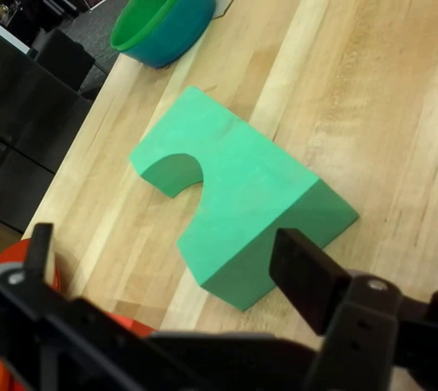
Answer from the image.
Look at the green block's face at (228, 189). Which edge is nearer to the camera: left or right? The right edge
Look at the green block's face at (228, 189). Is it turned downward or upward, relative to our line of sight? Upward
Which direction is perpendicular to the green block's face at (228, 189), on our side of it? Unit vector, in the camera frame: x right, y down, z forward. x=-0.61, y=-0.46, z=-0.64
